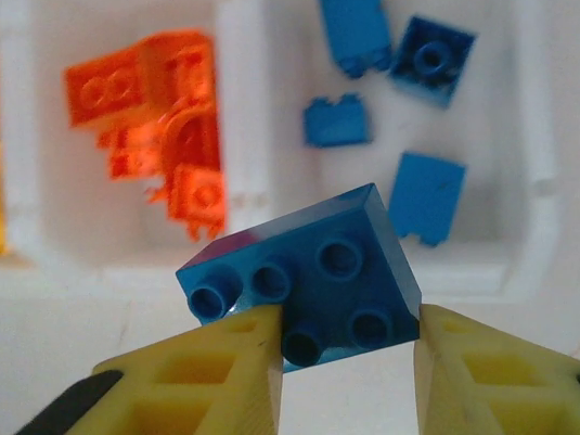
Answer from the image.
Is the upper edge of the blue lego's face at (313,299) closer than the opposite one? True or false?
true
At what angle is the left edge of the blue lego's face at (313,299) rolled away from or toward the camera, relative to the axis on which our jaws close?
9 degrees away from the camera
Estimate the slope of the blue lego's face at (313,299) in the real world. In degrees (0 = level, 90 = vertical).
11 degrees
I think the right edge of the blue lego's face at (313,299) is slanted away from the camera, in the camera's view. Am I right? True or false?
false
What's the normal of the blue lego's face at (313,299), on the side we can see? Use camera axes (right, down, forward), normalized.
(-0.28, 0.29, -0.92)
